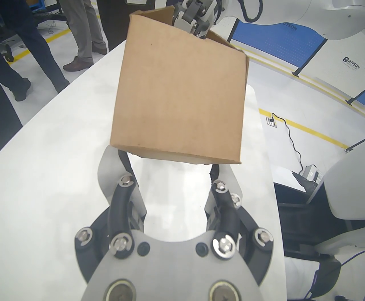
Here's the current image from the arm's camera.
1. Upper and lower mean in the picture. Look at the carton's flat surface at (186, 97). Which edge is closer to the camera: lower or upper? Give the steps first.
Normal (right, down, forward): [0.21, -0.10, -0.97]
Result: lower
